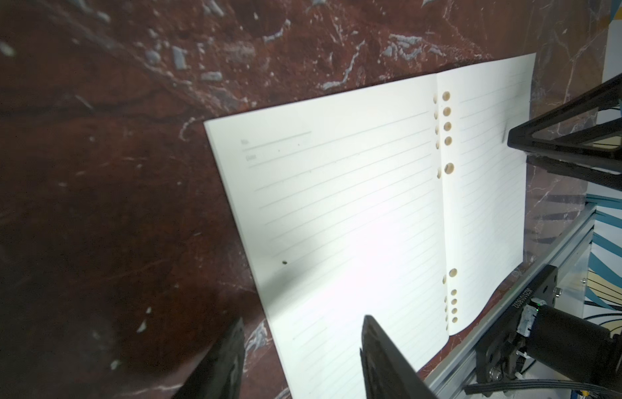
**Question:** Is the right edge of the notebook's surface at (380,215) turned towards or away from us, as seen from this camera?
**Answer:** away from us

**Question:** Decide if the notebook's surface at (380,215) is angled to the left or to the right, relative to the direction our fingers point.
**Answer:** to the right

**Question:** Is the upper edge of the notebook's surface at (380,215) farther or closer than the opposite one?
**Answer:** closer

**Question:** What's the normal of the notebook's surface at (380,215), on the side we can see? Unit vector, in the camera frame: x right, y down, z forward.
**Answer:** [0.50, 0.15, -0.85]

